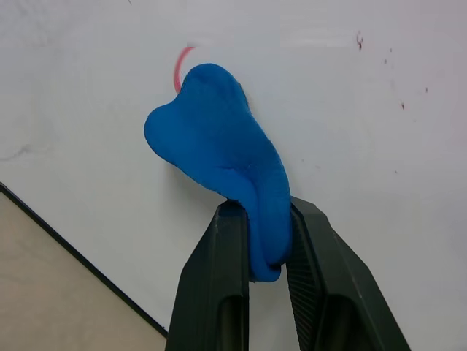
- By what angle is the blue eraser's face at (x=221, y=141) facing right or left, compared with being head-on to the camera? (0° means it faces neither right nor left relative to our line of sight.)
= Left by 16°
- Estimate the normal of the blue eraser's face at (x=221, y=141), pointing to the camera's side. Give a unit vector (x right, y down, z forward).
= [-0.23, 0.01, -0.97]
